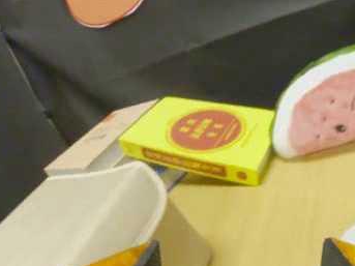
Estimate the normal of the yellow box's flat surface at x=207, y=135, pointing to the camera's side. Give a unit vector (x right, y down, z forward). x=-0.21, y=-0.76, z=-0.61
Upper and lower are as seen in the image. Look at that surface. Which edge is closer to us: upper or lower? The lower edge
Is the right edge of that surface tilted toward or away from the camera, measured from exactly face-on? Toward the camera
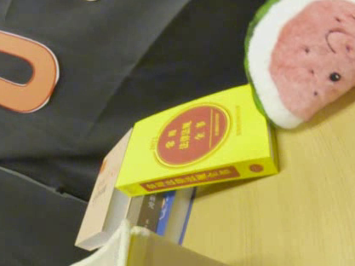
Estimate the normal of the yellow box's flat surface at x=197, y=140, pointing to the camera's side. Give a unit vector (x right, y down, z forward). x=-0.57, y=-0.58, z=-0.58
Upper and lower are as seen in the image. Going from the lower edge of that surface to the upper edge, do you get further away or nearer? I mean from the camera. Further away
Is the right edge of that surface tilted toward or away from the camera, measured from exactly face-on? Toward the camera
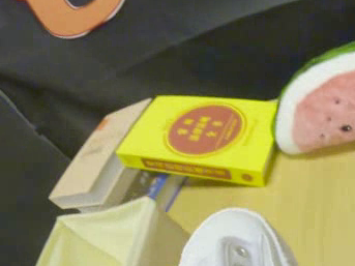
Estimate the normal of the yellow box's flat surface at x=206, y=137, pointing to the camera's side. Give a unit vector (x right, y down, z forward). x=-0.30, y=-0.69, z=-0.66
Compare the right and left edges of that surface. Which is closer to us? The right edge
